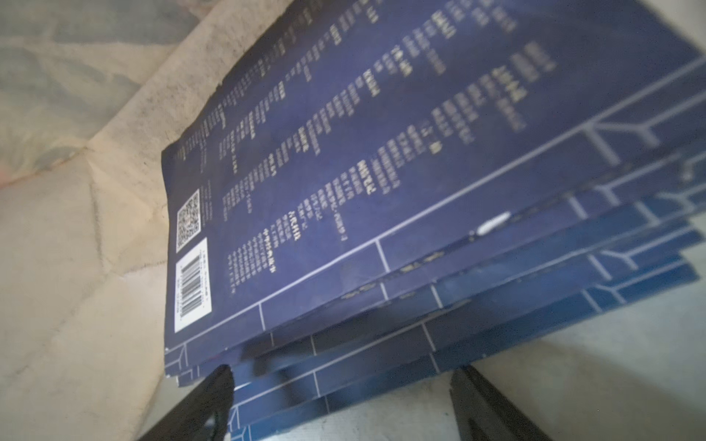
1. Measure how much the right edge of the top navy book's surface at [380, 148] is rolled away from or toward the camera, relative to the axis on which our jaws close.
Toward by 32°.
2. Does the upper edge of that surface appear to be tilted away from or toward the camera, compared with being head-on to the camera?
Away.
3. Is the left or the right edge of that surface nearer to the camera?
Right.
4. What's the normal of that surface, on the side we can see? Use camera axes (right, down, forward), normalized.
[-0.50, -0.28, -0.82]
